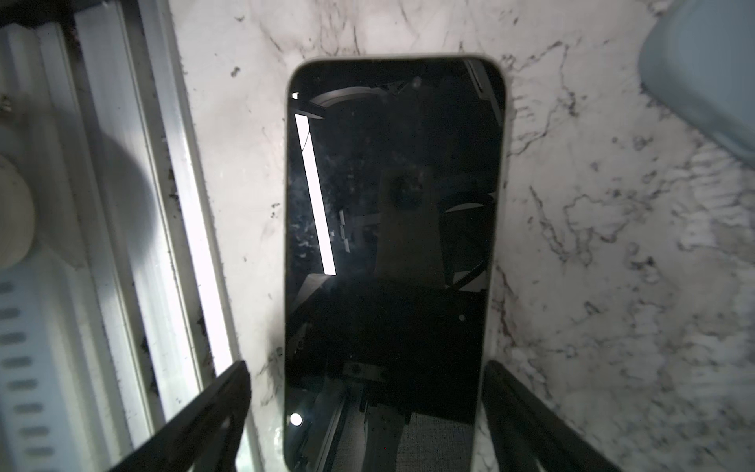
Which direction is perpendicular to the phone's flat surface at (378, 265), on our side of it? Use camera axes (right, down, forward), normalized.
[-0.09, 0.11, -0.99]

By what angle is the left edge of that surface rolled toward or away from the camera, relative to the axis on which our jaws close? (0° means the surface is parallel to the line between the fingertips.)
8° away

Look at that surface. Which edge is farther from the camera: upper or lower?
lower

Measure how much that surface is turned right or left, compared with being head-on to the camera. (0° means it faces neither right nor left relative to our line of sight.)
5° left

